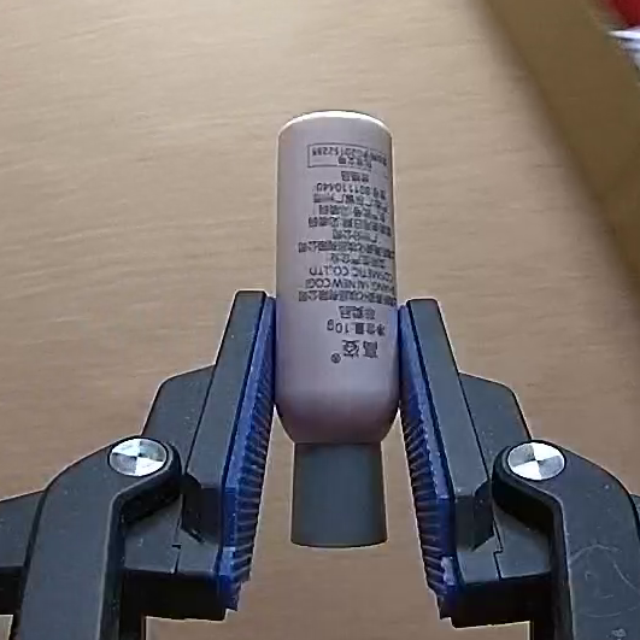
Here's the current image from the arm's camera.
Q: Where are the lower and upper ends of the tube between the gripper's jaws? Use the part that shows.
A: (336, 546) and (341, 112)
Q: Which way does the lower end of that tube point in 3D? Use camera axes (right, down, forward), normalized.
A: (-0.02, 0.99, -0.15)
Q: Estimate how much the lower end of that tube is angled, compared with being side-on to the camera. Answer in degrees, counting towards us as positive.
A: 9
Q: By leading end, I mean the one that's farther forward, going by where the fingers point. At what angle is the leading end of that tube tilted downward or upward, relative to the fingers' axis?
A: up by 51 degrees
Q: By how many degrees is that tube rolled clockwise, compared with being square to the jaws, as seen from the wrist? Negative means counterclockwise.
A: 1
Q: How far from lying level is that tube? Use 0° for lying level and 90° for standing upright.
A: 11 degrees
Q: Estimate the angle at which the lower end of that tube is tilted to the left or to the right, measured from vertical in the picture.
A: left by 1 degree
